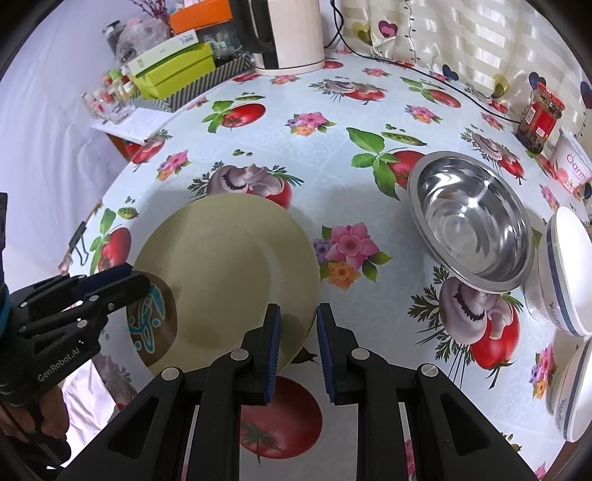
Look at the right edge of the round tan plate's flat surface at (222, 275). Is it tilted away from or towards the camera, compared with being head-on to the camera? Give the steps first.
Normal (right, down, forward): [-0.19, -0.38, -0.91]
Result: towards the camera
